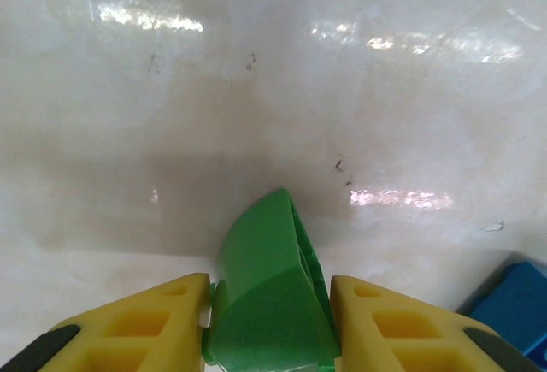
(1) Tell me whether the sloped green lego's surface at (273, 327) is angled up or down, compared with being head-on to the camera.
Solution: Down.
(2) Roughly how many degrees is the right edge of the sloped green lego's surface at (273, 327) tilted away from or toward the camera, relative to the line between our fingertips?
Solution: 0 degrees.
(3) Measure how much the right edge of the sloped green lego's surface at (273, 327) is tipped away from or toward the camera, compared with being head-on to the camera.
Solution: 0 degrees.
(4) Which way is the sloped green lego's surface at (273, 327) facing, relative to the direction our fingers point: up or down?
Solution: Up.
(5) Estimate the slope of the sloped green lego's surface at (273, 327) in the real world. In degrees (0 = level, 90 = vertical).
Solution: 12 degrees.
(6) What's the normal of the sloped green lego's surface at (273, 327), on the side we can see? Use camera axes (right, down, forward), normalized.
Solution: (0.00, 0.30, -0.96)
